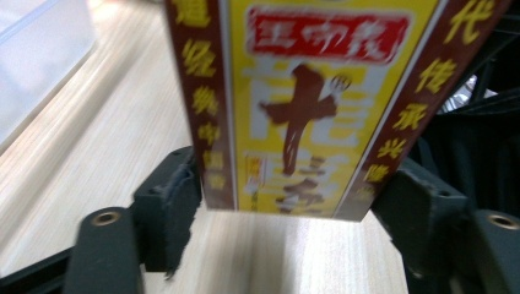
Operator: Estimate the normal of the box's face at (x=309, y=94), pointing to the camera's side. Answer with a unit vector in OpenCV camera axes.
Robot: (-0.06, 0.70, -0.71)
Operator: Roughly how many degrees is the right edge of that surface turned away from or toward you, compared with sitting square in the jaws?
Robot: Toward me by 4 deg.
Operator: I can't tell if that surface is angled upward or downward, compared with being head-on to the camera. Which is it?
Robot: Downward.
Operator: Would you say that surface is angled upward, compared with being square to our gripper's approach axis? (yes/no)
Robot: No.
